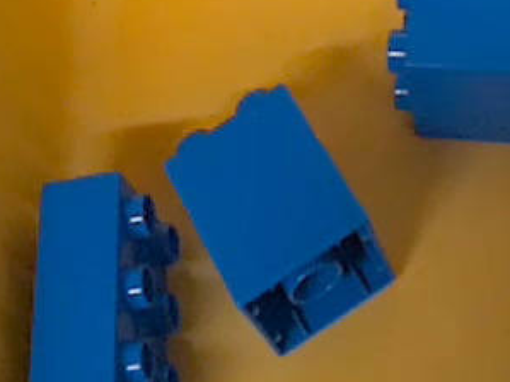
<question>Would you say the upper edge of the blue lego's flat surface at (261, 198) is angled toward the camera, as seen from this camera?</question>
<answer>no</answer>
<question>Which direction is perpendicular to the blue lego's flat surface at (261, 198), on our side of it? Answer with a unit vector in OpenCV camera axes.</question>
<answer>(-0.30, -0.40, -0.86)</answer>
